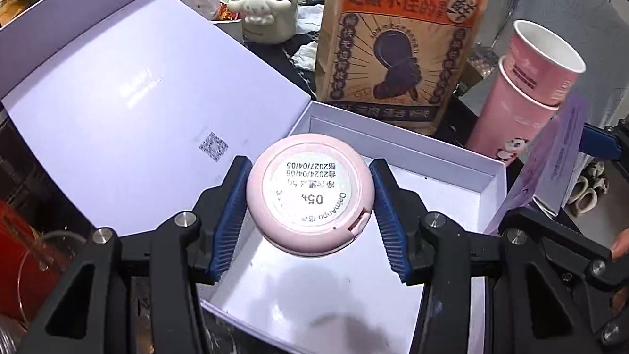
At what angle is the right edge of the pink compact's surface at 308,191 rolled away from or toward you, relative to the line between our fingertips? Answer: away by 1 degree
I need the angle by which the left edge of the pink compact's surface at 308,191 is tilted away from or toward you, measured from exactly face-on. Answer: toward by 2 degrees
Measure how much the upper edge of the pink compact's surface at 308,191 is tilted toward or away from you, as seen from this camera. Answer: away by 19 degrees
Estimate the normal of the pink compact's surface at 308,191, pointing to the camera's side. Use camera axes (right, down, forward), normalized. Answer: (0.06, -0.37, -0.93)
